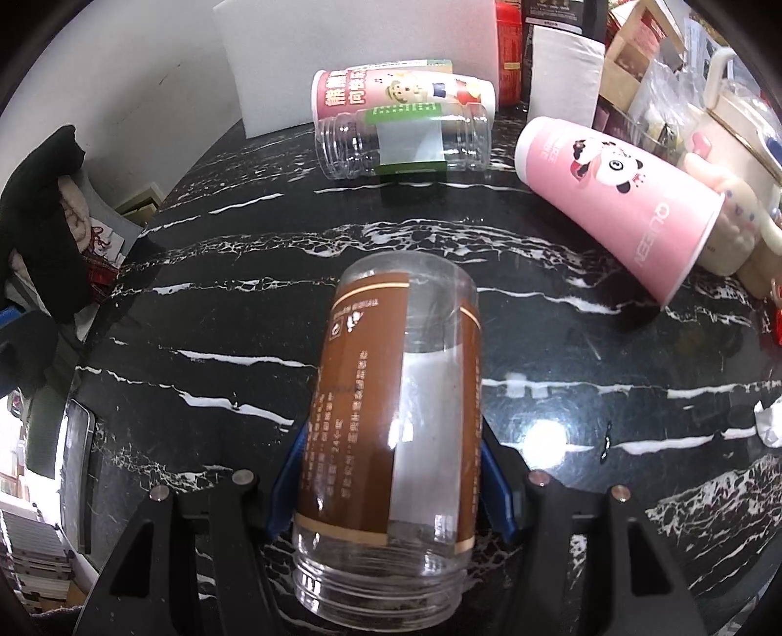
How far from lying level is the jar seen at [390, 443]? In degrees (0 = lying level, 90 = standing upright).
2°.
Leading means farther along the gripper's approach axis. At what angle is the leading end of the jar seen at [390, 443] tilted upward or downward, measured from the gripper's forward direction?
51° upward.
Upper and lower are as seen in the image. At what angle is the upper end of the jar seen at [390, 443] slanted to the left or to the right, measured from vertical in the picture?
4° to the right.
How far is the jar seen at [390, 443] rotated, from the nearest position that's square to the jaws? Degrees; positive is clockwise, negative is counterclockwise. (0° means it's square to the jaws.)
5
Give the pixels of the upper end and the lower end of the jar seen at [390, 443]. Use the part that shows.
[402, 251] and [376, 631]
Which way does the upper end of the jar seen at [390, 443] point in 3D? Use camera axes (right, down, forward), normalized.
[0.07, -0.88, 0.47]
